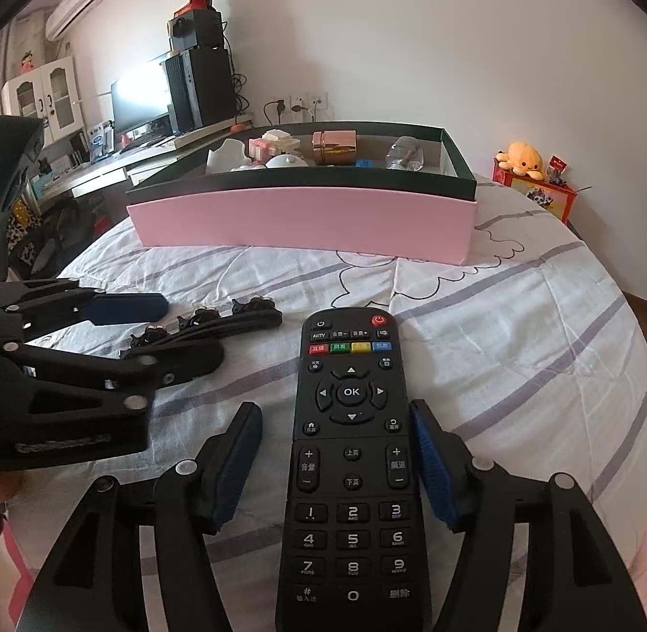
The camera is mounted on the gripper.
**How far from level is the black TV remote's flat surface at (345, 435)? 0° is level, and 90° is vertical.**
3 degrees

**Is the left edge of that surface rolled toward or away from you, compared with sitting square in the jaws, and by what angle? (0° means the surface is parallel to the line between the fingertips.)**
Away by 5 degrees

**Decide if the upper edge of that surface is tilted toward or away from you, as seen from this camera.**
Away

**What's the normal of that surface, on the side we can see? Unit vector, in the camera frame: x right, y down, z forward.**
[-0.10, -0.75, -0.66]

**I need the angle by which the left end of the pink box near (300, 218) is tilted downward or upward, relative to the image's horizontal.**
Up by 1 degree

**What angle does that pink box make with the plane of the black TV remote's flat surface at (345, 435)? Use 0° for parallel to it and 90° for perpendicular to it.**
1 degree

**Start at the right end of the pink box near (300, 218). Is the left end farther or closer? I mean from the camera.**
Farther

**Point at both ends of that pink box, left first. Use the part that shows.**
(127, 229) and (474, 234)

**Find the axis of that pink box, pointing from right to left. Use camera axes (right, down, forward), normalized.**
[-0.96, -0.12, 0.25]

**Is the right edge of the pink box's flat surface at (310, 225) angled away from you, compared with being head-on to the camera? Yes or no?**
No

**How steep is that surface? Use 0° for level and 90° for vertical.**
88 degrees

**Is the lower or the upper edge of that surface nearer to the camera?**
Upper

